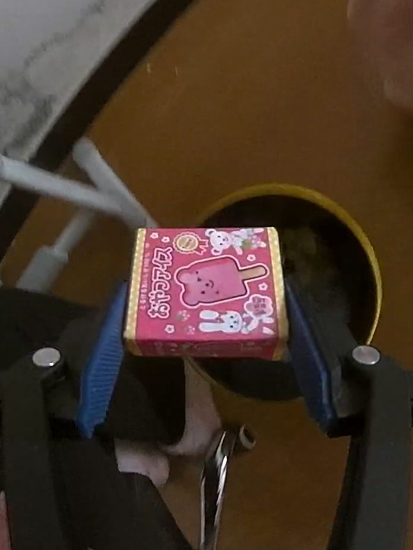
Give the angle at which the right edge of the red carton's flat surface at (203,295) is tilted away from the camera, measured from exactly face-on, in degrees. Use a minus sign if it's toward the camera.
-2
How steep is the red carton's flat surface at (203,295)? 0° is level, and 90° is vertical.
34 degrees
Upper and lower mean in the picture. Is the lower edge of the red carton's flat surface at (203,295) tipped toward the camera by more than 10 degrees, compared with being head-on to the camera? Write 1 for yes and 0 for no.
1
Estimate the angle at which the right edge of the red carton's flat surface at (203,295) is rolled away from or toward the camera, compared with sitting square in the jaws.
2 degrees toward the camera
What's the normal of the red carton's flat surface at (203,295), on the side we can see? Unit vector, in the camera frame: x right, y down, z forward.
(-0.03, -0.45, -0.89)
